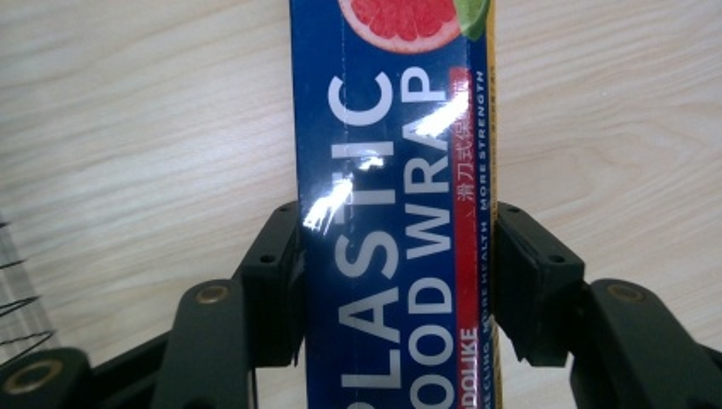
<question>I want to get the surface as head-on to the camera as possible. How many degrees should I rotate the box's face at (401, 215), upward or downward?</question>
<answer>turn it 2 deg upward</answer>
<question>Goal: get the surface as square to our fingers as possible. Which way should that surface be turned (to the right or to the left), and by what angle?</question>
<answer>turn it 3 deg to the right</answer>
